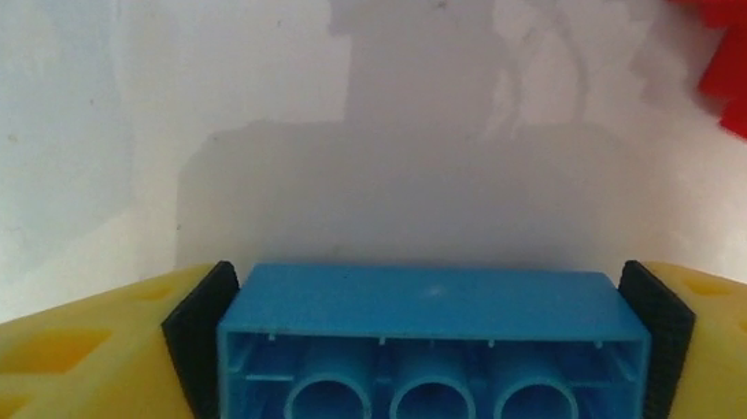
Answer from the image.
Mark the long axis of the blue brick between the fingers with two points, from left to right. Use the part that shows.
(x=216, y=337) and (x=650, y=348)
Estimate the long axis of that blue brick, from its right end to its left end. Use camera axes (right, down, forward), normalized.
x=-1.00, y=-0.04, z=0.05
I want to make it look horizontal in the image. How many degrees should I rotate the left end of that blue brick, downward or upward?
turn it 1° downward
